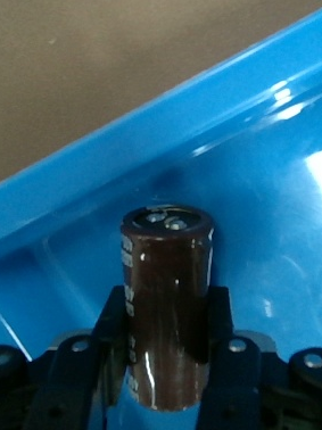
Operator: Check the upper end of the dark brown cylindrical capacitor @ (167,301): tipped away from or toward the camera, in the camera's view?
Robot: Toward the camera
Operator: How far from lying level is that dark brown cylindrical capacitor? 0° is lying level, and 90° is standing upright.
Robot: 1°
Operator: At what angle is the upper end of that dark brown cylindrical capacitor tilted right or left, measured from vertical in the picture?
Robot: 1° left
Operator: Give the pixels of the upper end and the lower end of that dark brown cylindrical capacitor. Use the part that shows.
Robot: (167,205) and (169,410)
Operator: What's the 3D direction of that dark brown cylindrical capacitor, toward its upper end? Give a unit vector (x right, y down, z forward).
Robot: (-0.02, -0.95, -0.30)
